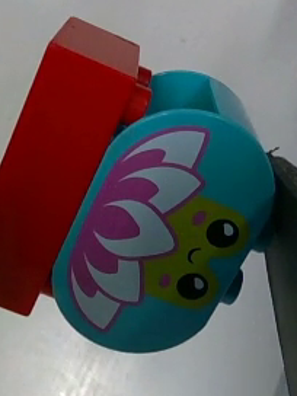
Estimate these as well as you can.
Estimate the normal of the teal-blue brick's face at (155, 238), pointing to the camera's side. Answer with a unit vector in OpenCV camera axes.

[-0.04, 0.45, -0.89]

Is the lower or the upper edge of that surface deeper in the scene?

Lower.

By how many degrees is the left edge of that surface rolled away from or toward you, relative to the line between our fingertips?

Away by 3°.

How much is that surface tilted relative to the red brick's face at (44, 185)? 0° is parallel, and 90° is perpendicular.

1°.

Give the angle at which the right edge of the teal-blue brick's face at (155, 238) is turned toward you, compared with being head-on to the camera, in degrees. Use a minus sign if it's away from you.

2

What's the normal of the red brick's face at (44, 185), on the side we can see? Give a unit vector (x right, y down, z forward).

[-0.02, 0.44, -0.90]

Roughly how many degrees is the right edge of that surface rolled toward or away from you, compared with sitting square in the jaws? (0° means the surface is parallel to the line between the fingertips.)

Toward by 2°.

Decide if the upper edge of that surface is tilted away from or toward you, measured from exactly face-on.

Toward.

